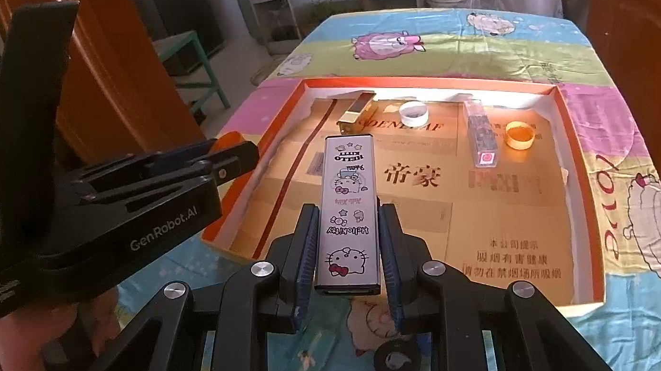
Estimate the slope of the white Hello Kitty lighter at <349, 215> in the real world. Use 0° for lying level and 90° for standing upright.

4°

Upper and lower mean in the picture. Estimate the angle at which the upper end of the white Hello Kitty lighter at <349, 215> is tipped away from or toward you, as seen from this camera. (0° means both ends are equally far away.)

31° away

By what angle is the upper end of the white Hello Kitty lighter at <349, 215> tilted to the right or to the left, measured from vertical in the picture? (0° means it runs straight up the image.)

1° right

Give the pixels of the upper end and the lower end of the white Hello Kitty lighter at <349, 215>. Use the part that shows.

<350, 134> and <348, 294>

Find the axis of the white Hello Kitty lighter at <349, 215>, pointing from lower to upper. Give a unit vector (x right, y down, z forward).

[0.05, -0.83, 0.56]

